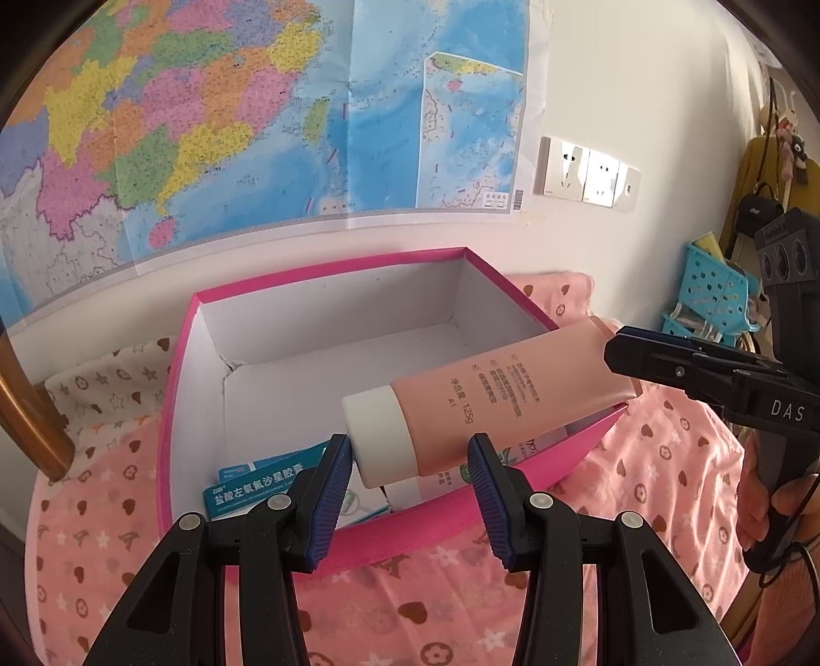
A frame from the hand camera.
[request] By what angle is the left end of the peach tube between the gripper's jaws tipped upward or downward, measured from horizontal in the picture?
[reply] 20° downward
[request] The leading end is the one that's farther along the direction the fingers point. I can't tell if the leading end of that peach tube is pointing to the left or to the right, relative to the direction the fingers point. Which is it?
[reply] to the right
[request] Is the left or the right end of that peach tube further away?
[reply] the right end
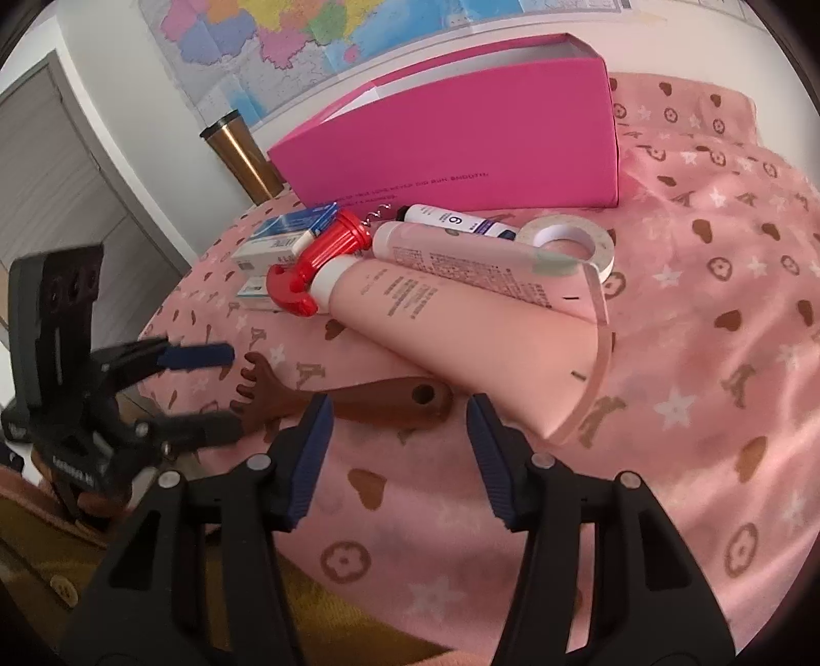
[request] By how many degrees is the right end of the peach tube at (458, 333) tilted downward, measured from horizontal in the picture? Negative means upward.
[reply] 24
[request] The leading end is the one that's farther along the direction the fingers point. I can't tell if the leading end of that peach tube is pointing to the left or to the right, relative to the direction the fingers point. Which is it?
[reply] to the left
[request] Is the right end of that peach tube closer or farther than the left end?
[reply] closer
